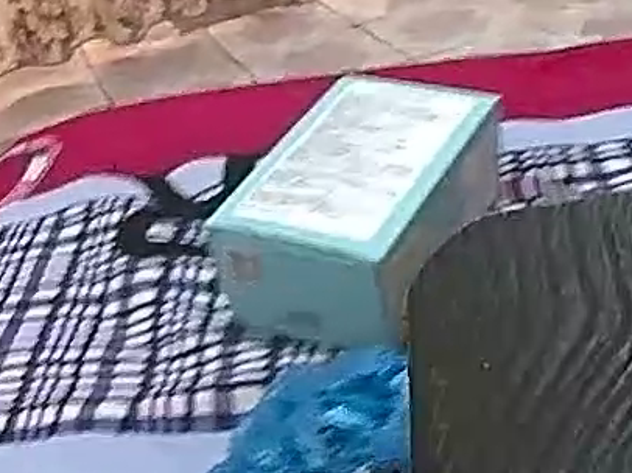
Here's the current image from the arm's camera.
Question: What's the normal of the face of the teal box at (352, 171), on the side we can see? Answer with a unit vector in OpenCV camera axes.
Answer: [-0.16, -0.78, -0.60]

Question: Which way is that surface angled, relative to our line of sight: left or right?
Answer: Left

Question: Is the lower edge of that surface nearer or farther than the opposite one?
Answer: Nearer

